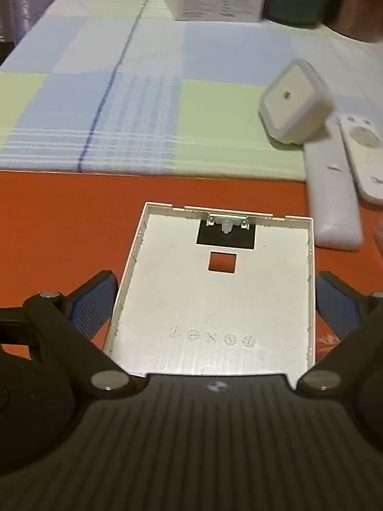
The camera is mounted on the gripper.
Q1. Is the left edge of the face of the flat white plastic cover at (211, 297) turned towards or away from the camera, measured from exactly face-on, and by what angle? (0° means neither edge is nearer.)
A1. 1 degree away from the camera

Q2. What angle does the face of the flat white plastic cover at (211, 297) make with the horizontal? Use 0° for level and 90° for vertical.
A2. 8 degrees

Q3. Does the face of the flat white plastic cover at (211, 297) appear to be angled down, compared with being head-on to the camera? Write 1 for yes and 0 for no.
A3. 0

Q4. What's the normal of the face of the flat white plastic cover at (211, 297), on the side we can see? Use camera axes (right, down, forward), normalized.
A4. x=-0.06, y=-0.53, z=-0.85

